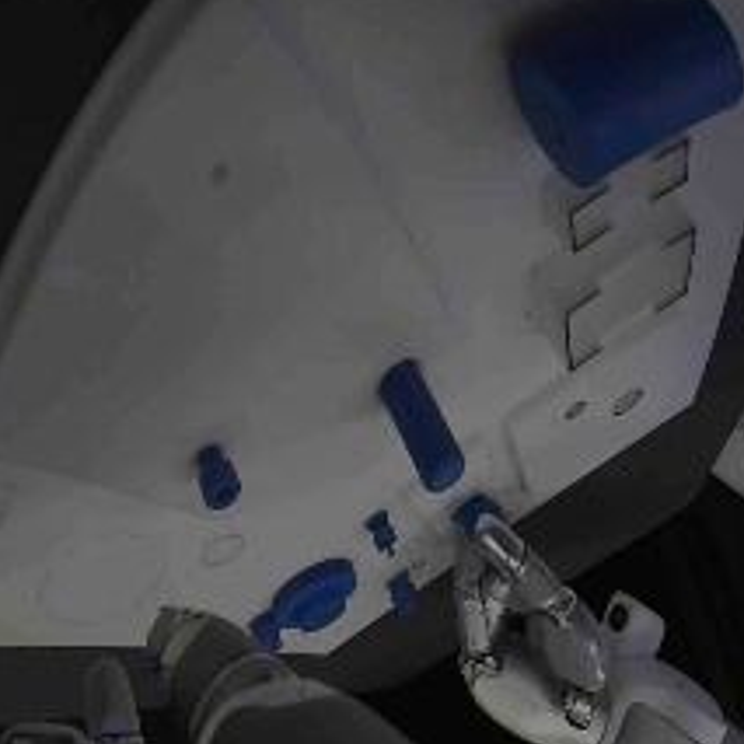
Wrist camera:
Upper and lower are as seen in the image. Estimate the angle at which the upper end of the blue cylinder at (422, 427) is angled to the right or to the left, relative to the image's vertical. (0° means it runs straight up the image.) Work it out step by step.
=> Ends: upper (393, 369); lower (449, 486)
Result: left by 26°
